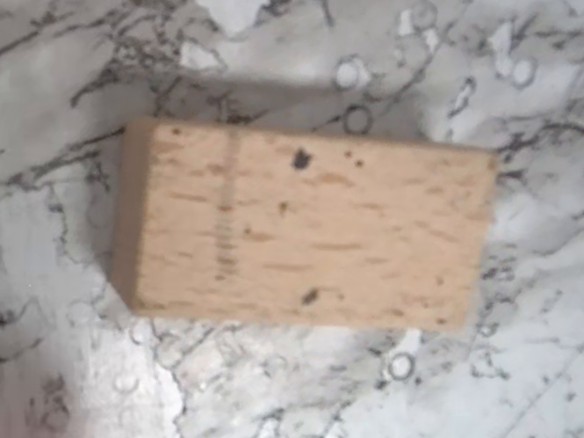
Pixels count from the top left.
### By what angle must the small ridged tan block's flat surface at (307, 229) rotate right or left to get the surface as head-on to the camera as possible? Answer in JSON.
{"turn": "left", "degrees": 32}

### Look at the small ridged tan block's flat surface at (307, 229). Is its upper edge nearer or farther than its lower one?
nearer

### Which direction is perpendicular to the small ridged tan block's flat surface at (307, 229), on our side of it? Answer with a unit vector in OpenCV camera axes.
[0.50, 0.22, -0.84]

